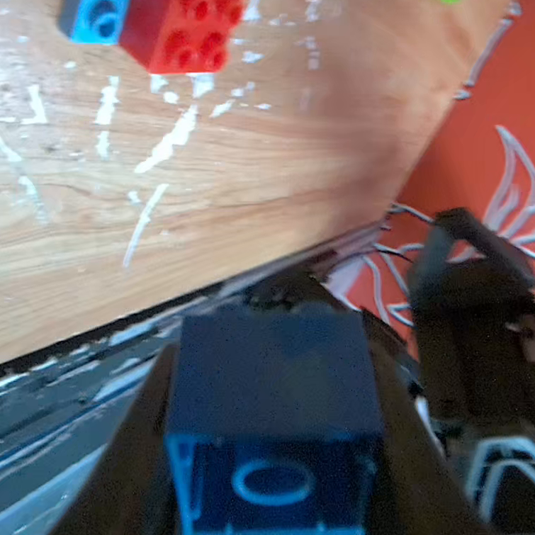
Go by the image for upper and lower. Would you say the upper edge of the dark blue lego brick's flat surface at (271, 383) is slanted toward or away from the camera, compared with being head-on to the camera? Away.
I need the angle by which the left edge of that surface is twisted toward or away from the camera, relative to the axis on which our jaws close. 4° toward.
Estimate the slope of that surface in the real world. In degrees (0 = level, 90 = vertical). 87°.
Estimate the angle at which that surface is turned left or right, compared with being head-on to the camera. 5° right.
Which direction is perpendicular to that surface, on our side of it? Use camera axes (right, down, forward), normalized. [0.07, -0.54, -0.84]
